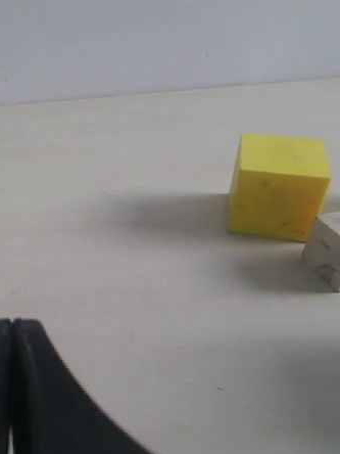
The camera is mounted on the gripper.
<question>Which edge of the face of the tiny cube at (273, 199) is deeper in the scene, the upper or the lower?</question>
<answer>the lower edge</answer>
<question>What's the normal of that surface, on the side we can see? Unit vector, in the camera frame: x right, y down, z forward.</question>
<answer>[-0.13, 0.60, -0.79]</answer>
